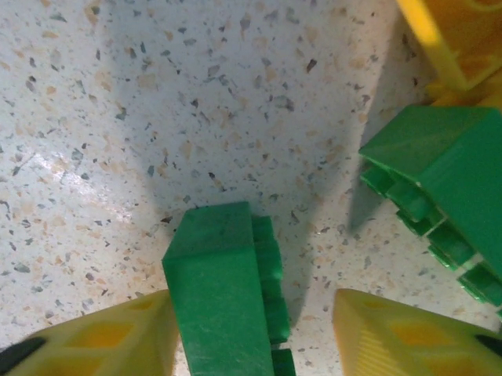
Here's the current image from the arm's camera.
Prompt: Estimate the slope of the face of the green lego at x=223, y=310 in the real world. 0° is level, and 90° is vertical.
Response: 1°

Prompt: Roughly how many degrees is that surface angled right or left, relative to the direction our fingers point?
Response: right by 2°

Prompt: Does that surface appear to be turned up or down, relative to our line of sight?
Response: down

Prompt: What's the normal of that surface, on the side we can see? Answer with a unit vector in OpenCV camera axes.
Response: [0.03, 0.25, -0.97]

